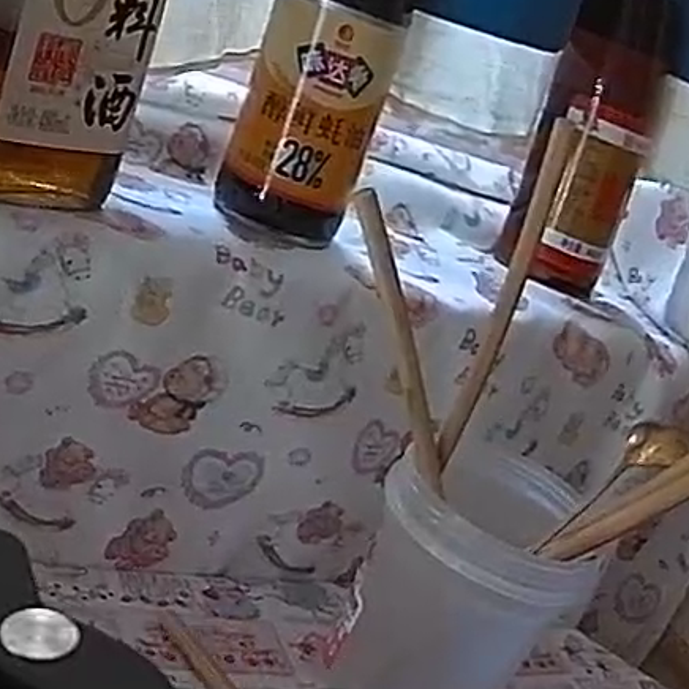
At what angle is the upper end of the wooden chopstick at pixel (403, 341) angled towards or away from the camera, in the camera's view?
towards the camera by 30°
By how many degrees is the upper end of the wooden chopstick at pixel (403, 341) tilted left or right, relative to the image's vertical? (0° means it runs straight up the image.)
left by 13°
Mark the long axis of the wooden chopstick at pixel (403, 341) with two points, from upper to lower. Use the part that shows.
(363, 187) and (434, 496)
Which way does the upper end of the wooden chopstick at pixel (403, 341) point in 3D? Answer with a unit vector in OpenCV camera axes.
x=-0.25, y=-0.85, z=-0.47
